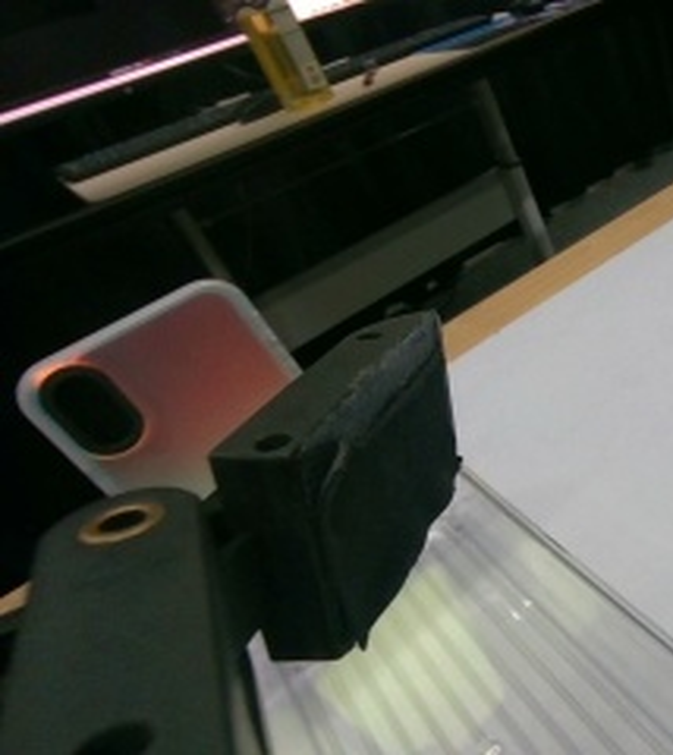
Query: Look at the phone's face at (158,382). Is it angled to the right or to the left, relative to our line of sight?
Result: right
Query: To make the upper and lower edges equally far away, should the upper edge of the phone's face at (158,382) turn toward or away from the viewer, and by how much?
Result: turn it away from the viewer by 2 degrees
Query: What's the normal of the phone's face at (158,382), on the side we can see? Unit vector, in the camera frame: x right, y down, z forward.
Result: x=0.33, y=0.02, z=-0.94
